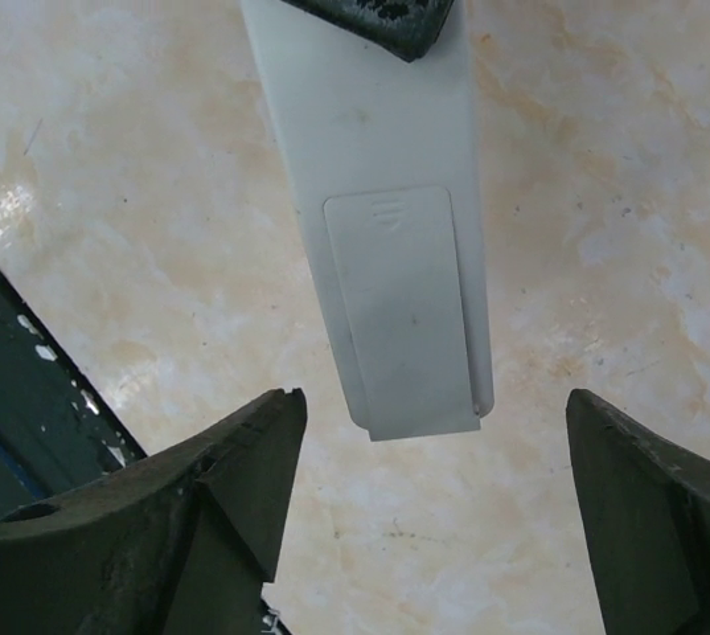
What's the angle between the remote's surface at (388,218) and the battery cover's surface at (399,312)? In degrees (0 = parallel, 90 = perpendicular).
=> 0 degrees
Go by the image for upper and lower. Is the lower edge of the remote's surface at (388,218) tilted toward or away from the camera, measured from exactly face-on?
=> Away
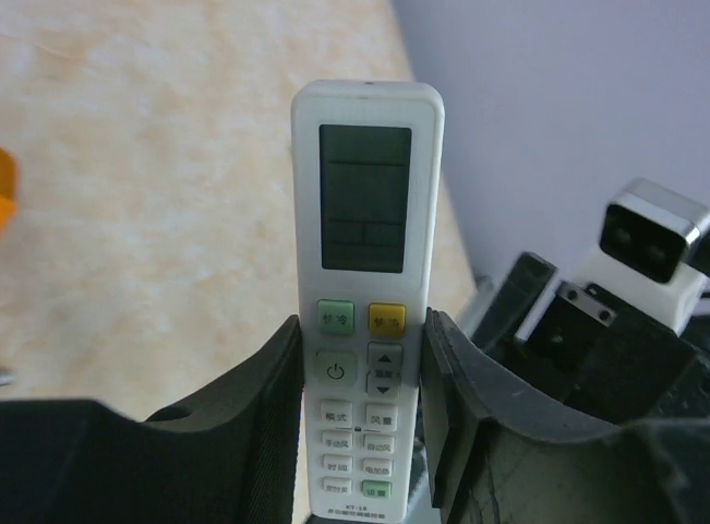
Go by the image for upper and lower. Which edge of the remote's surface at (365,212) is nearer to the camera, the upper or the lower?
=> Upper
